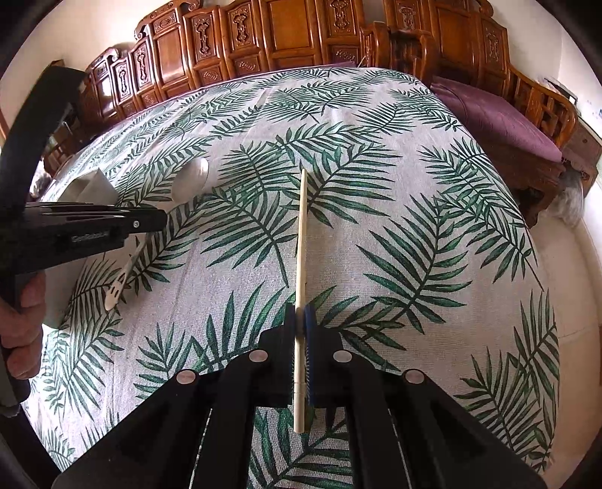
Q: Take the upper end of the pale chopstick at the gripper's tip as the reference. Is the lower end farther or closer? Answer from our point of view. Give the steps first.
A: Ends: lower [298, 433]; upper [303, 169]
Axis, upper to lower (right, down, forward): [-0.02, 0.85, -0.53]
Result: Closer.
